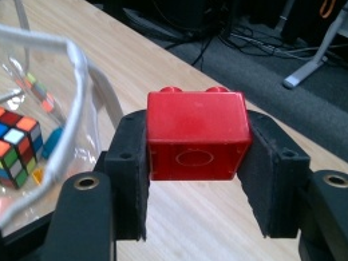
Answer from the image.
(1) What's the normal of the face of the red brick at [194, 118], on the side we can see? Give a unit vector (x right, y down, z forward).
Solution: [0.01, -0.46, -0.89]
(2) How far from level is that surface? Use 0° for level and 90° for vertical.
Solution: 17°
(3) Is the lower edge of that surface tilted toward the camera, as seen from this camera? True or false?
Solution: true
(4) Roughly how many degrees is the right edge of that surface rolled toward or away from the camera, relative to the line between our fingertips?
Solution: 1° toward the camera
